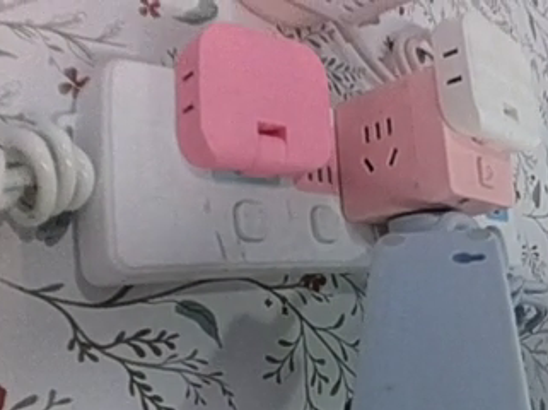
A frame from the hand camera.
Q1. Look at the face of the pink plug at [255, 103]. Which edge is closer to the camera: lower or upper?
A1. The lower edge.

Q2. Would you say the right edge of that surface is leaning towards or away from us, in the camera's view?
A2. Away from us.

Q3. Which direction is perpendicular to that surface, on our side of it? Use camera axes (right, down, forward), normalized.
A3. (0.64, -0.22, -0.74)

